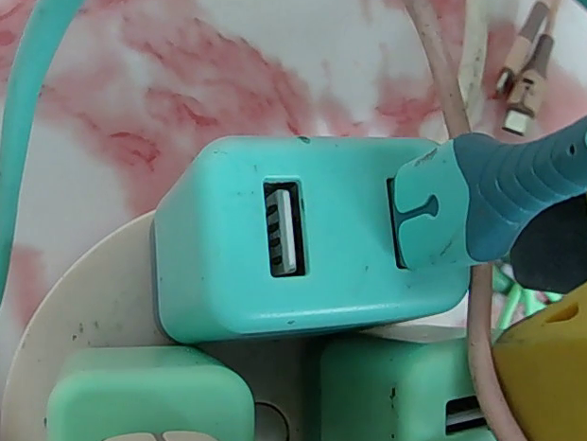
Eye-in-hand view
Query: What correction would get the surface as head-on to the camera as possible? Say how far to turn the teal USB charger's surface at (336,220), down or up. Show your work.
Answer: Normal (right, down, forward): (0.28, -0.20, -0.94)
Result: turn it 12 deg down
